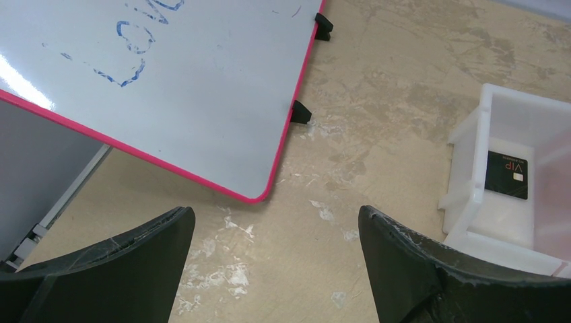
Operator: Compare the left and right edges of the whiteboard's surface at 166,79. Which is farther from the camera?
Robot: the right edge
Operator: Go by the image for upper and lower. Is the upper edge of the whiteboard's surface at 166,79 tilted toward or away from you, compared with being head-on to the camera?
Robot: away from me
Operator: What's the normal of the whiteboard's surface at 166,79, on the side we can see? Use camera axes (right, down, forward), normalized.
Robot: x=0.67, y=-0.09, z=-0.74
